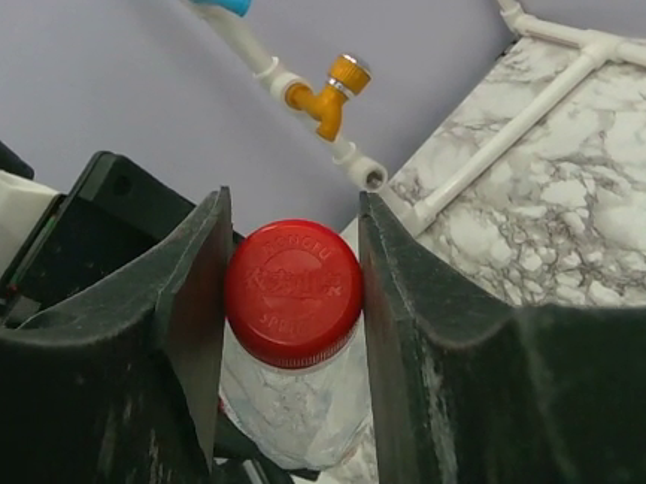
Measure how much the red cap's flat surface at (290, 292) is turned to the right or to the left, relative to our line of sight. to the left by 3 degrees
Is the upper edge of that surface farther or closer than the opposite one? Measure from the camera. farther
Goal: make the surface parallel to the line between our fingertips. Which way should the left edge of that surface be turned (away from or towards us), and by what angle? turn it away from us by 1 degree
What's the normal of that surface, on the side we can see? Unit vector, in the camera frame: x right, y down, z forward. (0.00, -0.42, -0.91)
